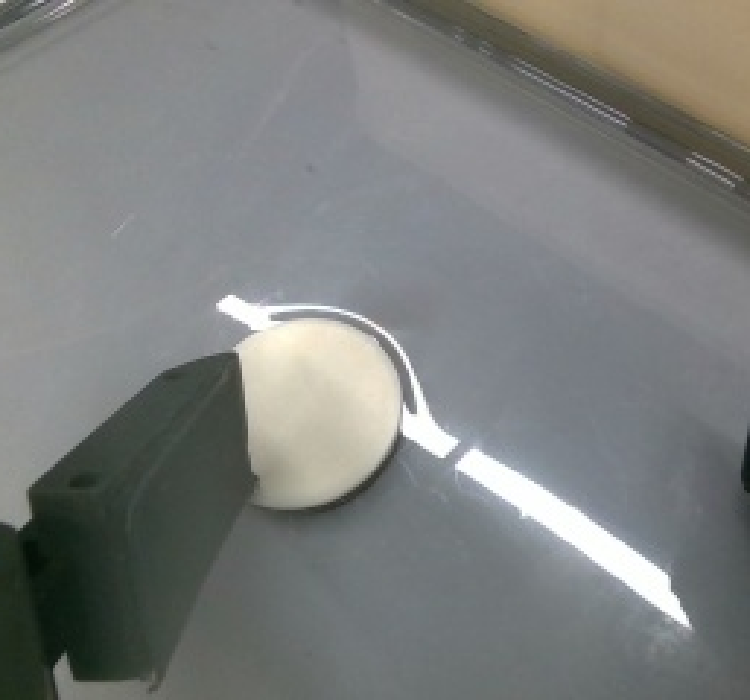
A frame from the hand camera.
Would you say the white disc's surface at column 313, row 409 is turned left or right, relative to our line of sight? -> Left
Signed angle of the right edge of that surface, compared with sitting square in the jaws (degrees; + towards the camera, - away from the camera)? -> 3
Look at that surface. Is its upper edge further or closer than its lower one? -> Further
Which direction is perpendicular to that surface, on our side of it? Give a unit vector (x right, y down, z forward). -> x=-0.13, y=-0.46, z=-0.88
